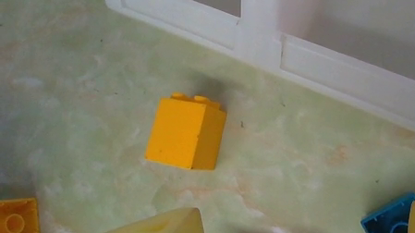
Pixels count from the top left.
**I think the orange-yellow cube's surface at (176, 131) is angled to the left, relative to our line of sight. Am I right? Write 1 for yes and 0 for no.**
1

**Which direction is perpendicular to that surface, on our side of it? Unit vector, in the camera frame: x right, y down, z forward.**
[-0.43, -0.16, -0.89]

